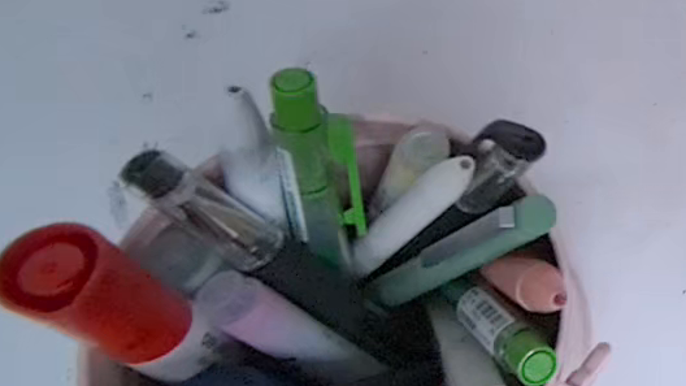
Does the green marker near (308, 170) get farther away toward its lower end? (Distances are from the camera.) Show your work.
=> Ends: lower (329, 270); upper (287, 69)
Axis, upper to lower (right, down, forward): (0.12, 0.67, 0.73)
Result: yes
